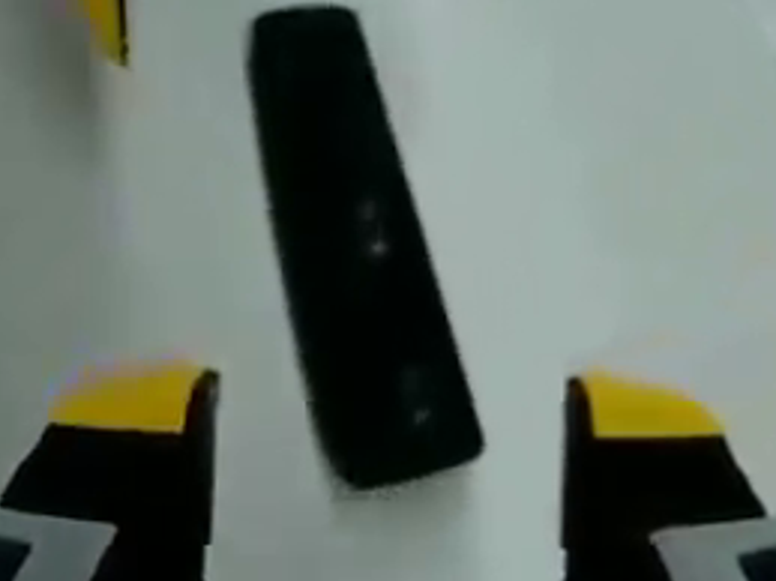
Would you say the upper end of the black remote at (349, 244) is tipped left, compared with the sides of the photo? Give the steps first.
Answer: Ends: upper (294, 6); lower (412, 479)
Result: Yes.
